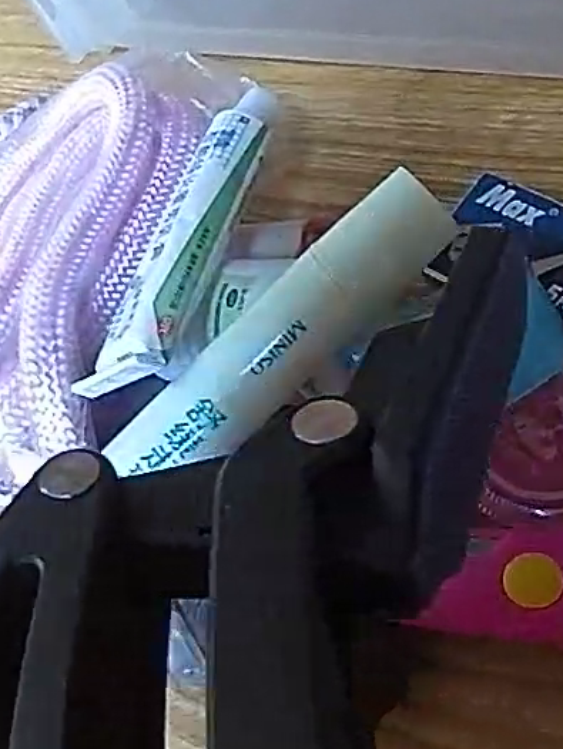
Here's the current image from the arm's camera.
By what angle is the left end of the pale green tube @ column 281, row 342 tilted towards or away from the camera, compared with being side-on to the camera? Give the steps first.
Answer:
Ends: left column 127, row 483; right column 439, row 199
Axis, right to left (right, down, forward): x=-0.74, y=0.67, z=0.11
Result: Away by 5 degrees
